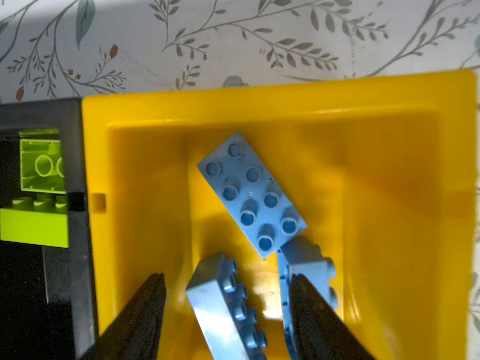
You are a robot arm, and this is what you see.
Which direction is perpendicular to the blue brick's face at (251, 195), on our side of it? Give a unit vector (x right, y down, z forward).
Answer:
x=-0.08, y=0.15, z=-0.99
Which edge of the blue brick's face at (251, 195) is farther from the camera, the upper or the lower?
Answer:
the lower edge
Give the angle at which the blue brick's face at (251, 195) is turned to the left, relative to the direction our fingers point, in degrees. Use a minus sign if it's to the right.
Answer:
7
